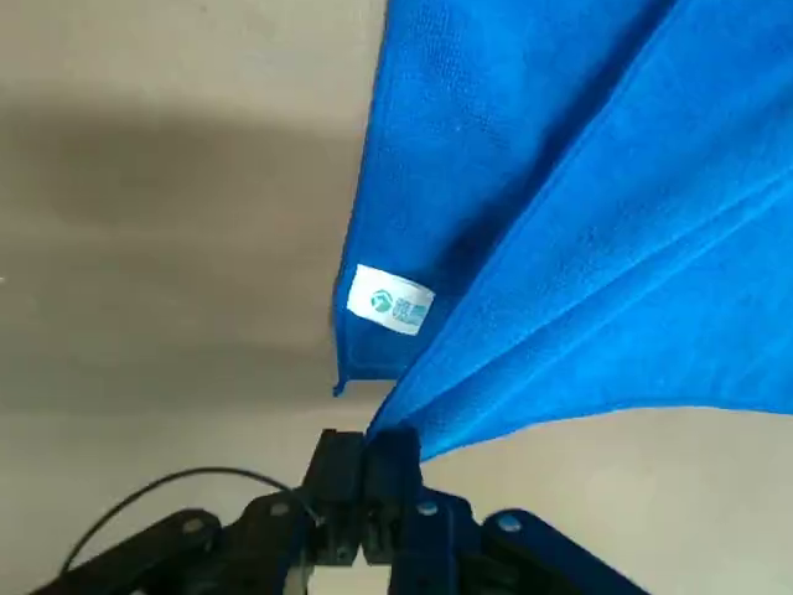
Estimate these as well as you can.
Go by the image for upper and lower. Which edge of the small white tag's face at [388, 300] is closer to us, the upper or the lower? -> Upper.
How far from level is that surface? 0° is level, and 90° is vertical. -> 5°.
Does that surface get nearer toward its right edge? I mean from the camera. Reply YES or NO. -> NO
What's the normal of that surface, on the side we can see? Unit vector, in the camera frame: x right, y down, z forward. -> (0.20, 0.37, -0.91)
